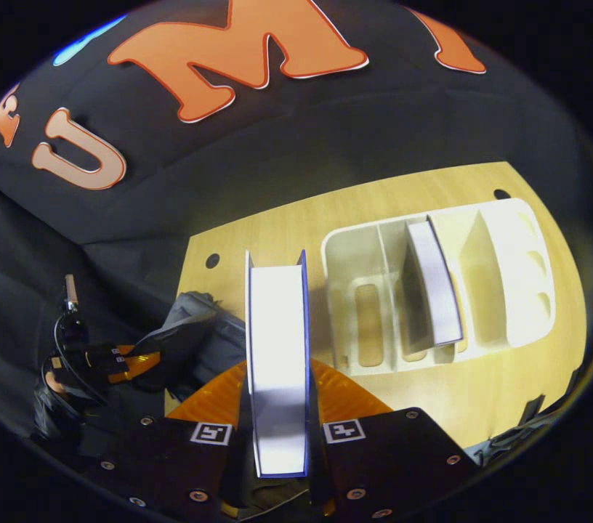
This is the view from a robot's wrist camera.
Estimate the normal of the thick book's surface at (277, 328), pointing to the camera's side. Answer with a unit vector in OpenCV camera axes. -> x=0.04, y=-0.27, z=-0.96
